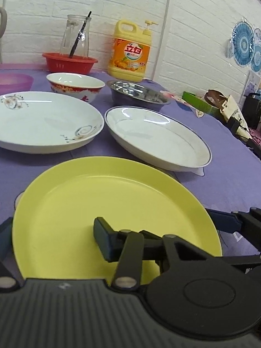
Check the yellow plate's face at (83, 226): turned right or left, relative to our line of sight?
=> Right.
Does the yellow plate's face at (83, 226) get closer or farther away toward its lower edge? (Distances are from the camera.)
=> Closer.
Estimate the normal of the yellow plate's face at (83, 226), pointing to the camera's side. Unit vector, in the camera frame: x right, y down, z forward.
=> [0.32, -0.74, -0.59]
